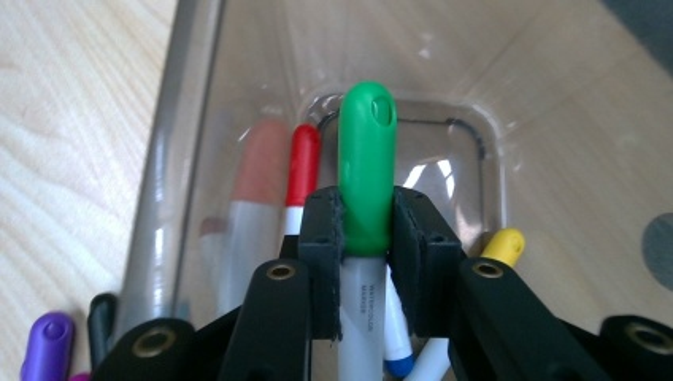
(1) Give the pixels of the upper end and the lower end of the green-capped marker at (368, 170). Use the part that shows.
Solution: (368, 83) and (367, 256)
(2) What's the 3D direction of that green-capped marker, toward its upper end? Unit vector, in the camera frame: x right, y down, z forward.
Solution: (0.00, -1.00, -0.01)
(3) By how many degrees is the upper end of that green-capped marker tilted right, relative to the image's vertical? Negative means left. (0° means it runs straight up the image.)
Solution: 0
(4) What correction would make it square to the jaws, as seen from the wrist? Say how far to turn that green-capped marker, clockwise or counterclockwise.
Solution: 0°
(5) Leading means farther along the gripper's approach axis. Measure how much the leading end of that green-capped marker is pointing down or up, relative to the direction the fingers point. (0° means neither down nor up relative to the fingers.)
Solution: up by 73°
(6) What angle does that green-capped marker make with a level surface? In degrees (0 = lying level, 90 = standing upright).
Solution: 11°
